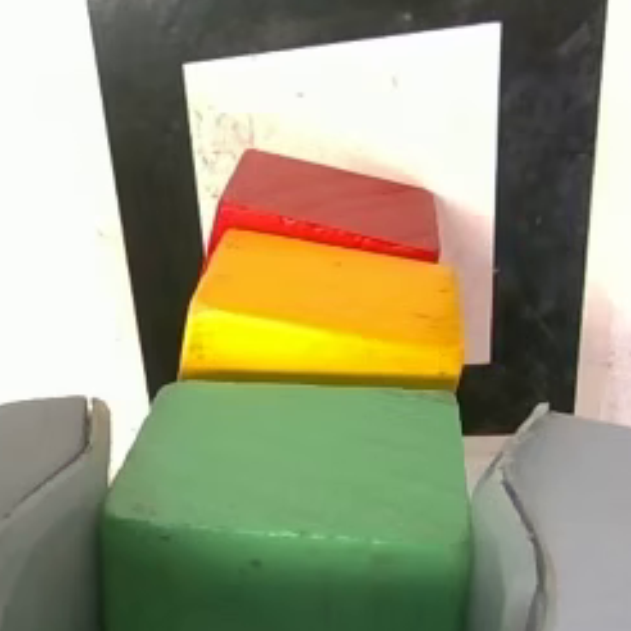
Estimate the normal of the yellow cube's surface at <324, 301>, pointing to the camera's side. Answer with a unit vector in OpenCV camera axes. x=0.14, y=-0.89, z=-0.43
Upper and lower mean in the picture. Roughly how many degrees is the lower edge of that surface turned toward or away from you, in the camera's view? Toward me by 65 degrees
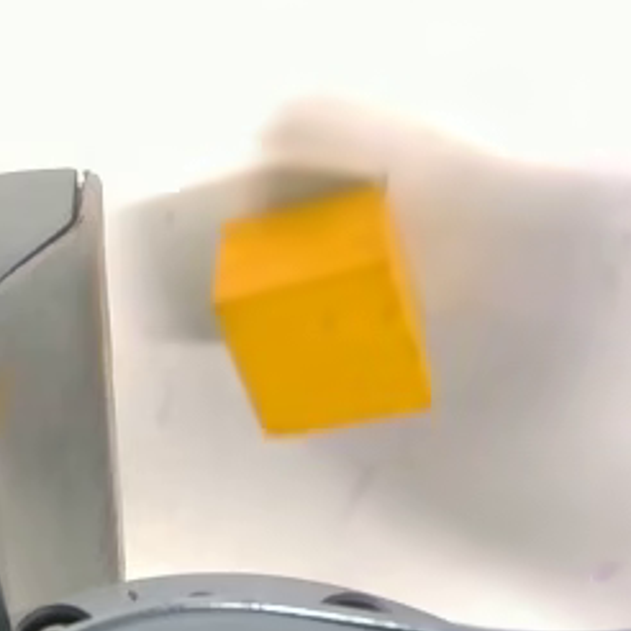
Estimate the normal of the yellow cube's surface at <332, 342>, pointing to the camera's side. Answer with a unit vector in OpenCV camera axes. x=0.02, y=0.55, z=-0.83
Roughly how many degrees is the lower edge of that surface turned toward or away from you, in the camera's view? Away from me by 35 degrees
